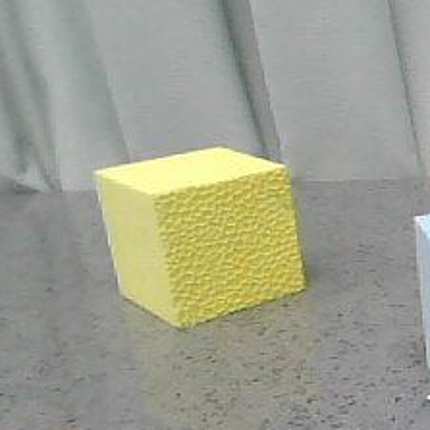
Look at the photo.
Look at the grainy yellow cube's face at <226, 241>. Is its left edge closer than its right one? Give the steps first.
Normal (right, down, forward): (0.43, 0.19, -0.88)
Result: yep
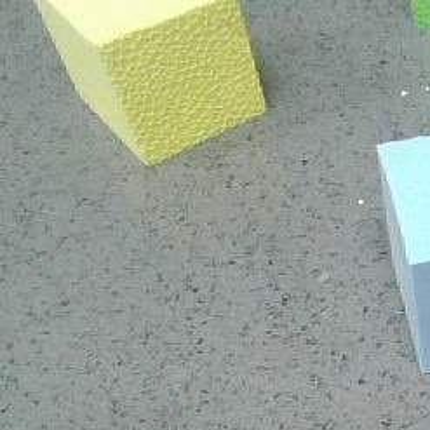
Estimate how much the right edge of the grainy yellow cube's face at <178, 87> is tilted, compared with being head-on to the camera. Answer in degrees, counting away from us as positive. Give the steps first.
Normal (right, down, forward): (0.47, 0.54, -0.70)
Result: 30
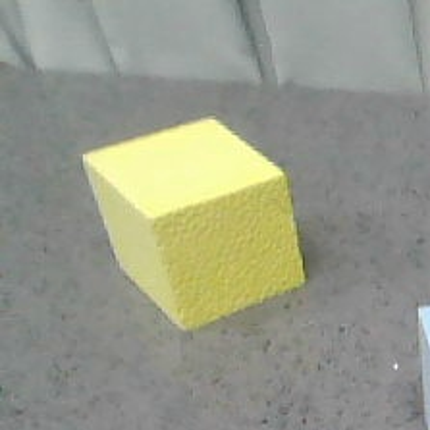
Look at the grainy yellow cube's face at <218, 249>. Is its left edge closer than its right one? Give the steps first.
Normal (right, down, forward): (0.44, 0.43, -0.79)
Result: yep
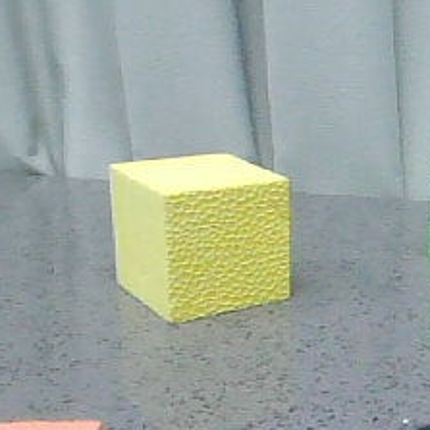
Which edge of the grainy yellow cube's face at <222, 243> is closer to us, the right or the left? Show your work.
Normal (right, down, forward): (0.42, 0.24, -0.87)
Result: left
